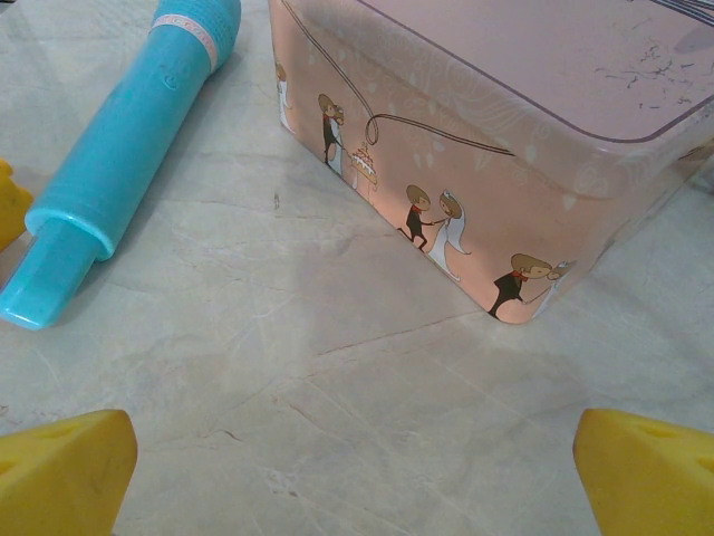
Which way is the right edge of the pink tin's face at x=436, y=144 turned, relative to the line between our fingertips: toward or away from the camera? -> Toward the camera
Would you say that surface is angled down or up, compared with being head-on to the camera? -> Down
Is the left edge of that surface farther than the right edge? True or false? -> True
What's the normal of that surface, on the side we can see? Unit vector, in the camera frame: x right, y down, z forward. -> x=-0.79, y=0.49, z=-0.38
